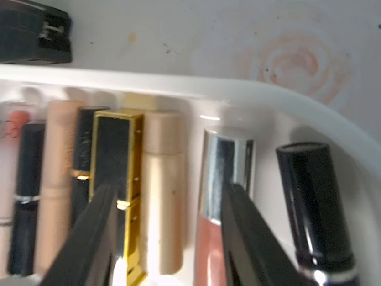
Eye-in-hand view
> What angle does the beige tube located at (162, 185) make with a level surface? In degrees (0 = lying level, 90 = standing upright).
1°.
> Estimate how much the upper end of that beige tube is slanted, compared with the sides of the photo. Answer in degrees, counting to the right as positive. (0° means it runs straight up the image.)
0
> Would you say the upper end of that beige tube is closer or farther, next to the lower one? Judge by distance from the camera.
Closer.
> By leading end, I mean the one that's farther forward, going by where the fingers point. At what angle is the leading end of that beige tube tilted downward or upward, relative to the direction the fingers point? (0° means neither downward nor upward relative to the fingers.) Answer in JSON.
{"direction": "up", "degrees": 55}
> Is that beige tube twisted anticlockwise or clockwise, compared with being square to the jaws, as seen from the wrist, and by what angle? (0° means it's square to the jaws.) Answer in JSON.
{"direction": "anticlockwise", "degrees": 1}
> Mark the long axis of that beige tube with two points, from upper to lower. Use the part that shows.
(162, 111) and (162, 274)
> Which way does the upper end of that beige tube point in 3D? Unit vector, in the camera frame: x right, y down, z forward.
x=0.00, y=-0.98, z=-0.20
